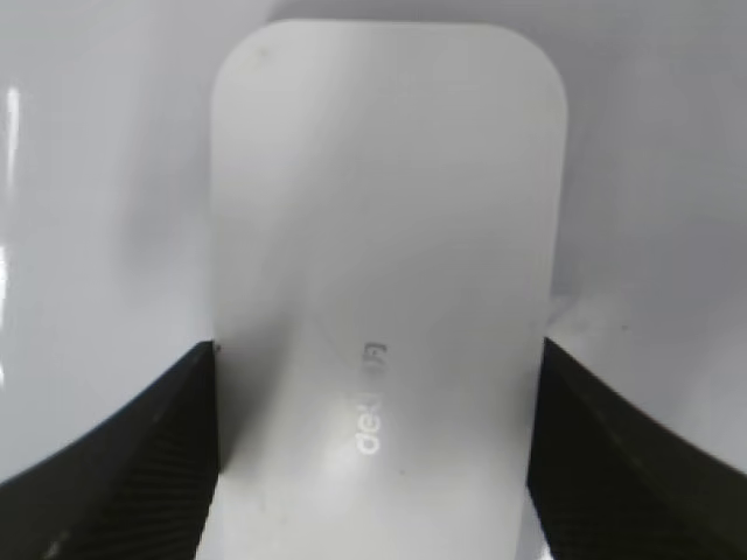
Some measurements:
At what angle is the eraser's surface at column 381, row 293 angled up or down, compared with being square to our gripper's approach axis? Up by 13 degrees
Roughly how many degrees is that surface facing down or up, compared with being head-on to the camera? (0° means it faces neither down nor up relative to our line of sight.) Down by 15 degrees
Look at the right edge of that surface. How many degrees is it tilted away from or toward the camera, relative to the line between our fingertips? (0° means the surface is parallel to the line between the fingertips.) Toward by 6 degrees
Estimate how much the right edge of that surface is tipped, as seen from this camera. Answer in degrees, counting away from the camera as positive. -4
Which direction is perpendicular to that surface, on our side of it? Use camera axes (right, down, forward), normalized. x=-0.07, y=0.24, z=-0.97
